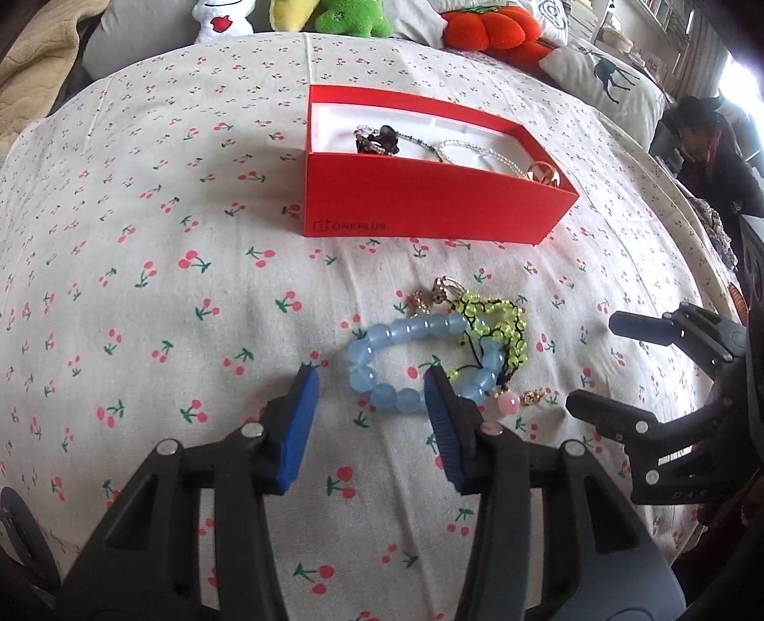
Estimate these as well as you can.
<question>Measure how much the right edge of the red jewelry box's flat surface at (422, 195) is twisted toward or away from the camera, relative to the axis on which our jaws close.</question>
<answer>away by 8 degrees</answer>
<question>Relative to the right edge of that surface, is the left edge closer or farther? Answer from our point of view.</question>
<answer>closer</answer>
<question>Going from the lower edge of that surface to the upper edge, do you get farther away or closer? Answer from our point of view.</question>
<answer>closer</answer>
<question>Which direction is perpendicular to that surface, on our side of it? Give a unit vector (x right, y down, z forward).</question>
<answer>[0.16, 0.89, -0.43]</answer>
